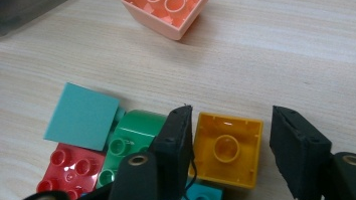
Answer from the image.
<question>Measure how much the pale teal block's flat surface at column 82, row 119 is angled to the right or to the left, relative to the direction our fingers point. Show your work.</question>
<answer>Normal (right, down, forward): x=0.40, y=-0.13, z=-0.91
Fingers: x=0.15, y=-0.27, z=0.95
Result: 34° right.</answer>
